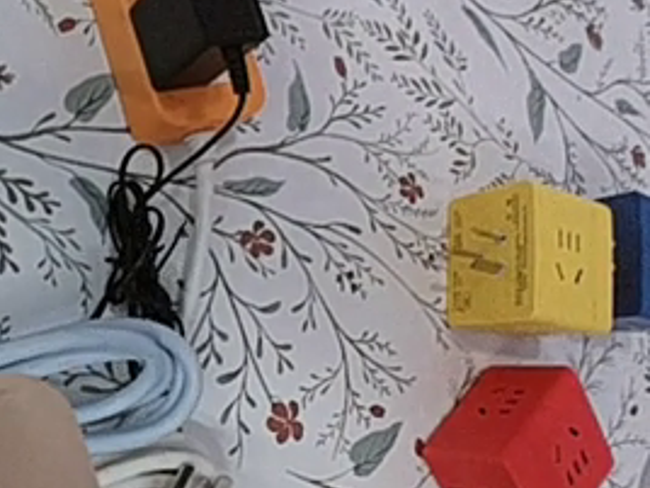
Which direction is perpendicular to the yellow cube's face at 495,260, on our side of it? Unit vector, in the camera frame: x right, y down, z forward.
[-0.83, -0.12, -0.54]

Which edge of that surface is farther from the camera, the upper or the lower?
Upper

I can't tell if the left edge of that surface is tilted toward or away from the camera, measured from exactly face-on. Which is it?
Away

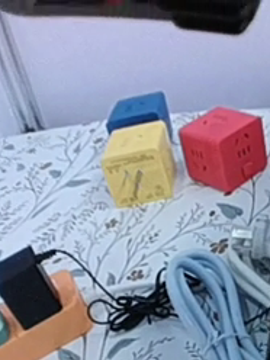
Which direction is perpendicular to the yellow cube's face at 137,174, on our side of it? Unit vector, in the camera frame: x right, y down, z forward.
[-0.13, 0.52, -0.84]

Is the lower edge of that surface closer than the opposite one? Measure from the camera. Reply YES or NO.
NO

